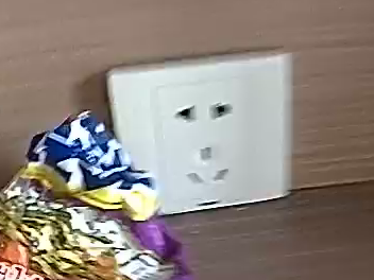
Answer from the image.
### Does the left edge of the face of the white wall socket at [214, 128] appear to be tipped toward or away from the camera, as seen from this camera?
toward the camera

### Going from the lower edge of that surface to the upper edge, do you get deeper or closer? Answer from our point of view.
closer

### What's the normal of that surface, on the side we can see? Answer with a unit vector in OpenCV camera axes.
[0.14, 0.48, -0.86]

